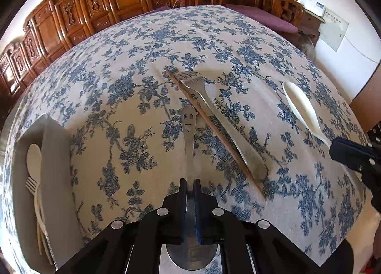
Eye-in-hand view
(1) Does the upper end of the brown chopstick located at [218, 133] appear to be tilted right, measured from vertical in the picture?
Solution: no
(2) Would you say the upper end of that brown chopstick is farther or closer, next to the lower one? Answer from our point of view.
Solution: farther
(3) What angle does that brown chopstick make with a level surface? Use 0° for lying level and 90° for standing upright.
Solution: 0°
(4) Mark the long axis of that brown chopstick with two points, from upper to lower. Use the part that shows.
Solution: [165, 70] and [265, 199]
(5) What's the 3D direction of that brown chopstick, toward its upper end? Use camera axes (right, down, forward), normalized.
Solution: [-0.51, -0.75, 0.42]
